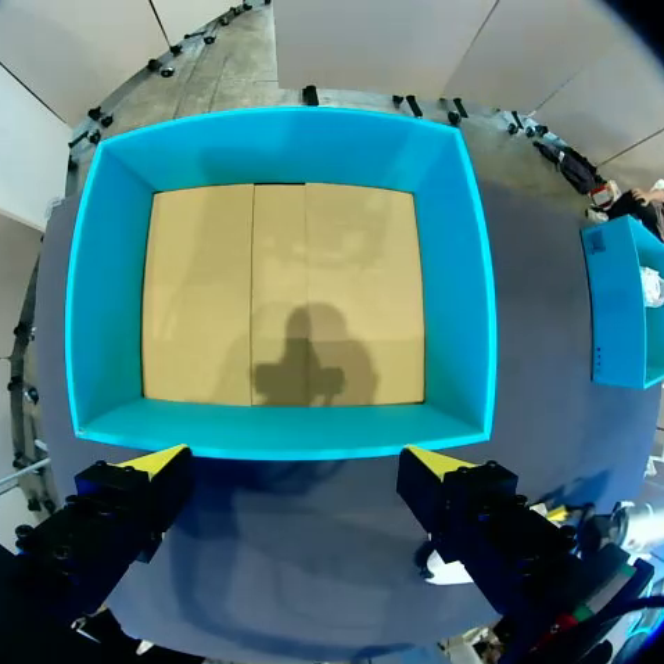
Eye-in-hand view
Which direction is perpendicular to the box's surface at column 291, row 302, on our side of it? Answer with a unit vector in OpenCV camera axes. [0.13, -0.02, -0.99]
